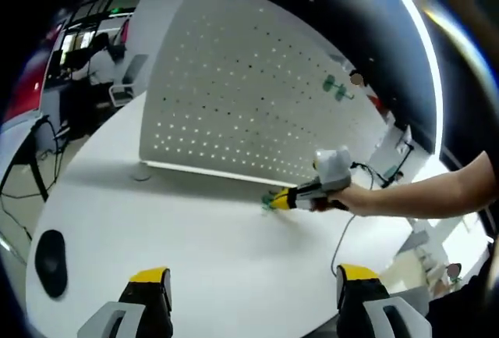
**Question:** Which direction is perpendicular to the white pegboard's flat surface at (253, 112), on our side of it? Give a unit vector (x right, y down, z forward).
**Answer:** [0.28, 0.60, -0.75]

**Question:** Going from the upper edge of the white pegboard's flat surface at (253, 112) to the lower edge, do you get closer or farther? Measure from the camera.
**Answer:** farther

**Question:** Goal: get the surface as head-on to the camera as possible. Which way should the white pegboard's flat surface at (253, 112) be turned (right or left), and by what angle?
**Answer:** turn it left by 18°

